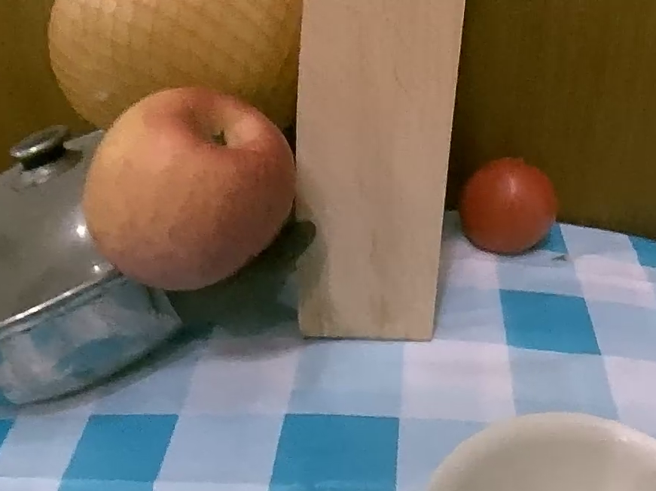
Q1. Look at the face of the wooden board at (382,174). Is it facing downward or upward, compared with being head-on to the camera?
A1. Down.

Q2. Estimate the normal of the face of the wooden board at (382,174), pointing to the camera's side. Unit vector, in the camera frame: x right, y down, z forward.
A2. (-0.14, 0.30, -0.95)

